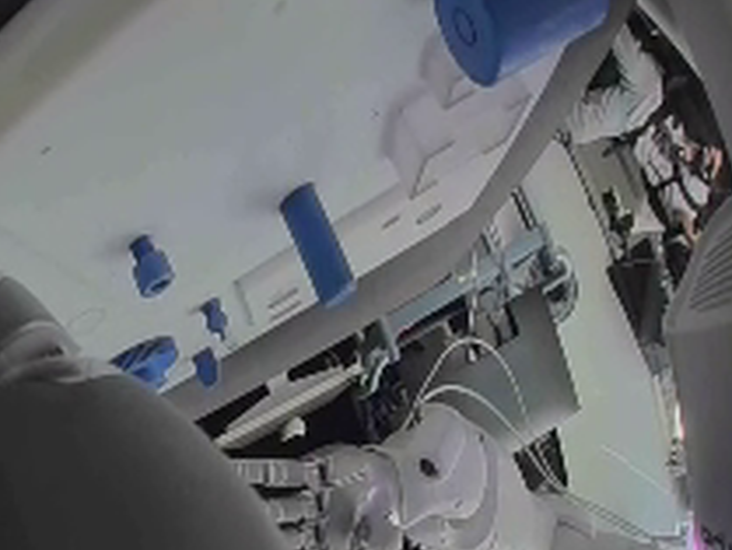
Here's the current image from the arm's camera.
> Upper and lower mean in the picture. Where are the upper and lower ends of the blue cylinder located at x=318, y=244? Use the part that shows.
x=294, y=191 and x=341, y=299
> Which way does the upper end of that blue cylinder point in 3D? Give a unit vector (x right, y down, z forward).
[-0.45, -0.88, 0.13]
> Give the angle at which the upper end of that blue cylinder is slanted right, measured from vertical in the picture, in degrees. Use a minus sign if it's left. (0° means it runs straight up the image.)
-23
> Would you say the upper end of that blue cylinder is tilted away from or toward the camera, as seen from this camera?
Away
